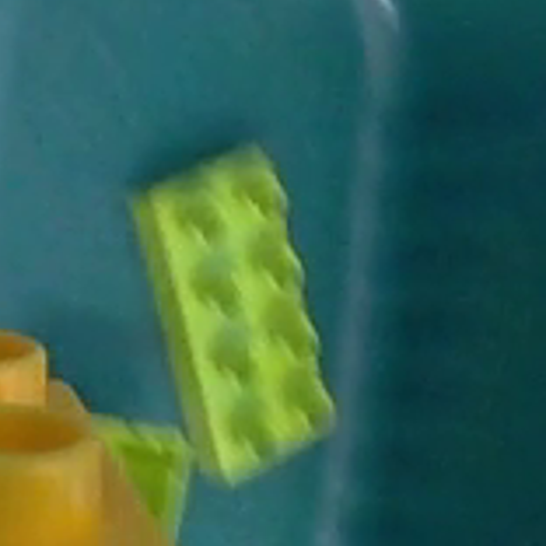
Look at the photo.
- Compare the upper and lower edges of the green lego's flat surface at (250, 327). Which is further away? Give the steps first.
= Normal (right, down, forward): (0.65, 0.10, -0.76)
Result: lower
